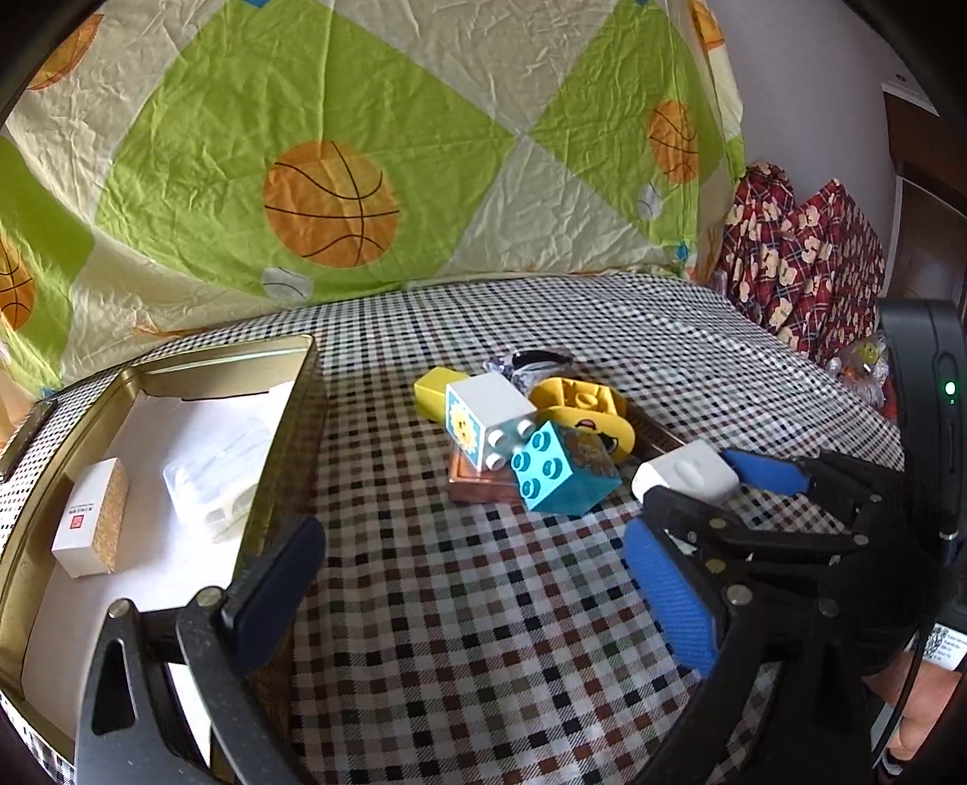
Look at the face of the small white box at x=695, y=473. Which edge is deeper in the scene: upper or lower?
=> upper
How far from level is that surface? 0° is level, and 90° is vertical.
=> 6°
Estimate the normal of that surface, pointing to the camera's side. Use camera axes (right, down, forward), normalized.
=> (0.06, -0.77, -0.63)
